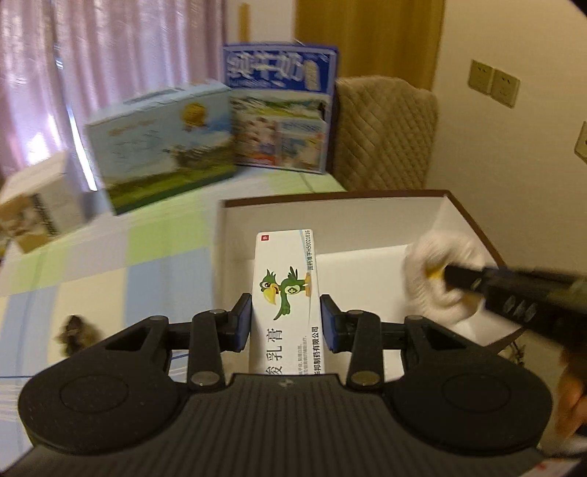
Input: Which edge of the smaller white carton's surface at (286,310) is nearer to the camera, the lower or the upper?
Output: the lower edge
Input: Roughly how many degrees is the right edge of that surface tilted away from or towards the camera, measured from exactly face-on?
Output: towards the camera by 5 degrees
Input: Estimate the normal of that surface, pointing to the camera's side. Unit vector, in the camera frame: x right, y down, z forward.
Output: x=-0.05, y=-0.61, z=-0.79
